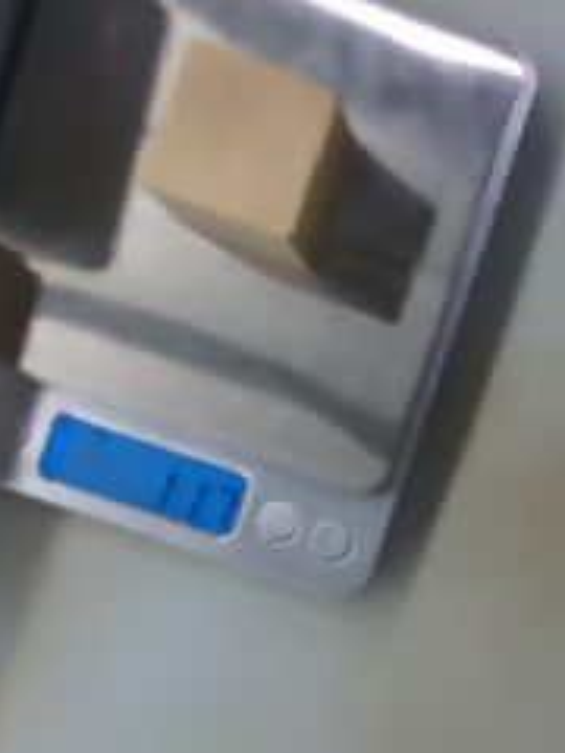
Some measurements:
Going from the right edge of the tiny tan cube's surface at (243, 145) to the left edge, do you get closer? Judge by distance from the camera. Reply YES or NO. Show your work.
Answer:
Normal (right, down, forward): (-0.16, -0.09, -0.98)
Result: NO
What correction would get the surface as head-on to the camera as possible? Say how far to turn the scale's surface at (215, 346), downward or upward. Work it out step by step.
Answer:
Normal (right, down, forward): (-0.13, -0.11, -0.99)
Result: Turn it downward by 7 degrees
